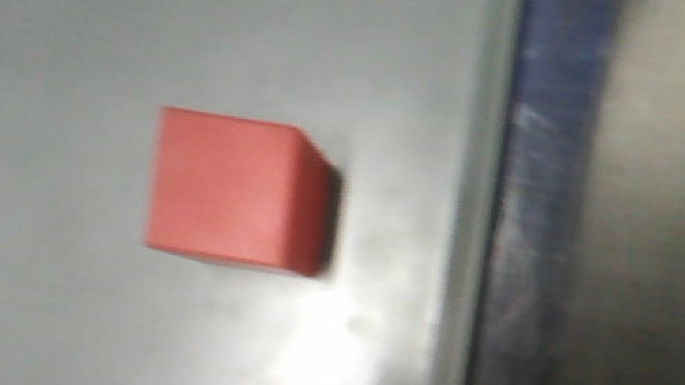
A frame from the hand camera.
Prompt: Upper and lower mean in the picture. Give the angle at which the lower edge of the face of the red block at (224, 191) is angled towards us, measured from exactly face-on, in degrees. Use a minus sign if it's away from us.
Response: 12

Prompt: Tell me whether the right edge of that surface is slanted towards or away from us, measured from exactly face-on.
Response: towards

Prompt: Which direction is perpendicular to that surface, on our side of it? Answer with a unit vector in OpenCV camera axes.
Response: (-0.18, -0.20, -0.96)

